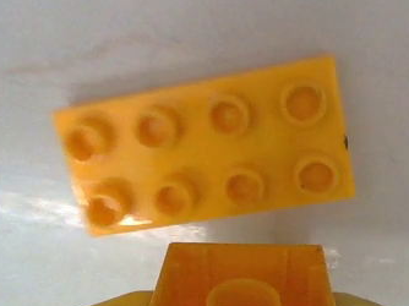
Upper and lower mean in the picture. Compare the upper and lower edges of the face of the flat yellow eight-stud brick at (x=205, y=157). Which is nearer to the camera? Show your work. Normal (right, down, forward): (-0.18, 0.26, -0.95)
Result: upper
